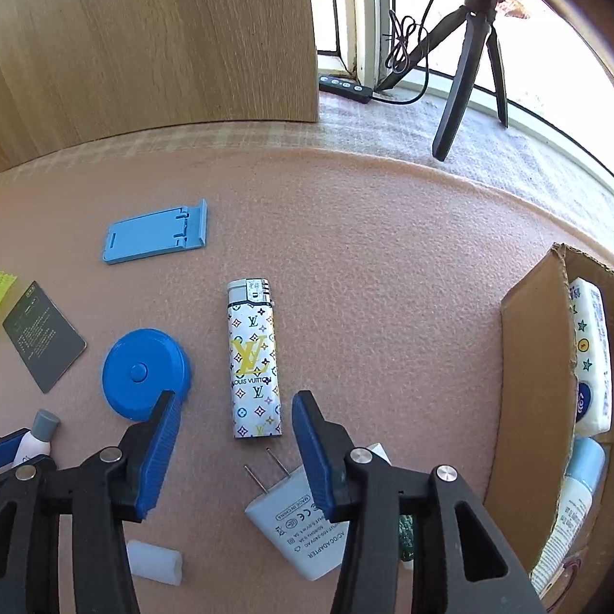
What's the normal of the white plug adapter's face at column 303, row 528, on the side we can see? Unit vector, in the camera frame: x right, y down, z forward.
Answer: (0.04, -0.40, -0.92)
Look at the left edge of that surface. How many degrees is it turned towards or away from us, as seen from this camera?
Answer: towards by 2 deg
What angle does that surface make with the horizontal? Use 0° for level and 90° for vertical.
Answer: 1 deg
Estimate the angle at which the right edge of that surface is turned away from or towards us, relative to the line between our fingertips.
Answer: towards by 11 deg
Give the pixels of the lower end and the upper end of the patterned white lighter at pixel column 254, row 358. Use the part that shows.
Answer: column 262, row 437 and column 246, row 279
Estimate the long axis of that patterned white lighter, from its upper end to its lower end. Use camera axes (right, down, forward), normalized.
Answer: (0.17, 0.90, -0.40)
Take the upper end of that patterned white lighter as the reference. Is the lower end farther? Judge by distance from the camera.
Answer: no
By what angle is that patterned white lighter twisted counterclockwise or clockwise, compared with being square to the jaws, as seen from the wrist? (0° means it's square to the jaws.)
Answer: CCW by 6 deg
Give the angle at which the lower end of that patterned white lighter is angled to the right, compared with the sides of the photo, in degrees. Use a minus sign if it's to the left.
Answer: 6
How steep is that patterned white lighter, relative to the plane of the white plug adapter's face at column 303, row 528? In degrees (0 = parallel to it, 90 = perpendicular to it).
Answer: 1 deg
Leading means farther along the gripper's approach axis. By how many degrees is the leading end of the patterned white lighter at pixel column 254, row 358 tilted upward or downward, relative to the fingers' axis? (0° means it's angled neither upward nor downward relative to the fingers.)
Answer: up by 52 deg
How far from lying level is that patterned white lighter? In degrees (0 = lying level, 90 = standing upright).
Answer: 0 deg
